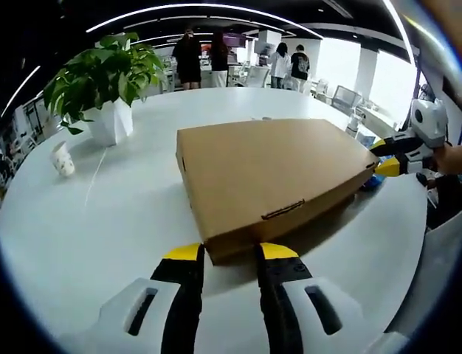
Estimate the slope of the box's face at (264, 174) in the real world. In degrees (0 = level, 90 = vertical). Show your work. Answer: Normal (right, down, forward): [0.05, -0.71, -0.71]
Up: [0.03, -0.73, -0.68]
Result: 2 deg.
